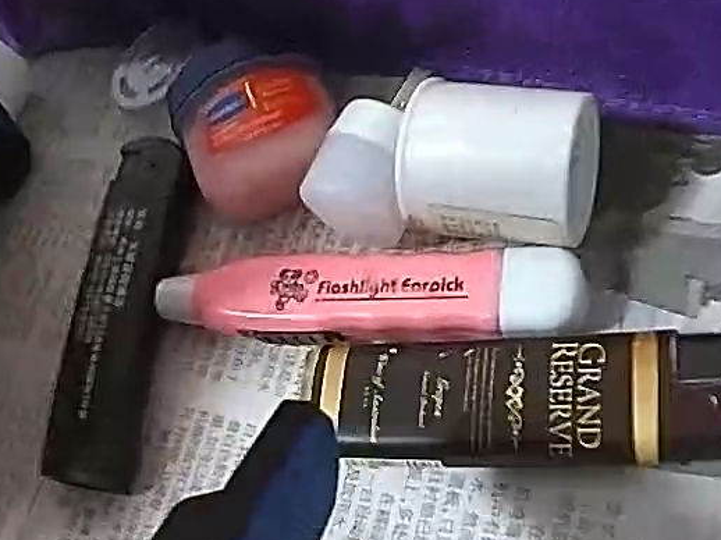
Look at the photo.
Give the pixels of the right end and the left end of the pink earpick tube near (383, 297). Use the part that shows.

(612, 293) and (156, 296)

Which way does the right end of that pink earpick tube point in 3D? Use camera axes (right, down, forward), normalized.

(0.93, -0.02, -0.36)

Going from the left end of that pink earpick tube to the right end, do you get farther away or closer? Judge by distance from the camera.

Closer.

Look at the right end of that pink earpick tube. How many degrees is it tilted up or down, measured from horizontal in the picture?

0 degrees.

